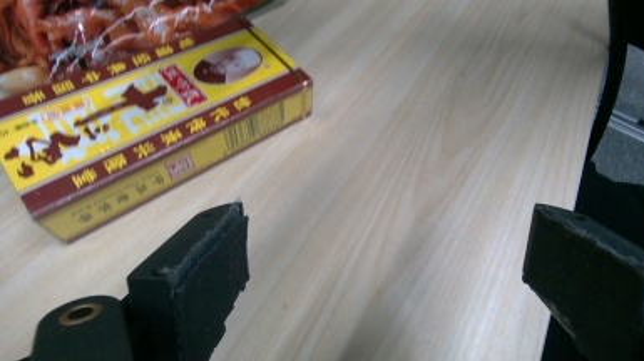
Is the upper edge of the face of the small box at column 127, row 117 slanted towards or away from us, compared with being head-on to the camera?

away

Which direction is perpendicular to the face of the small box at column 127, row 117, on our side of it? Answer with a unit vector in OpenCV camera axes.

x=0.07, y=-0.53, z=-0.84

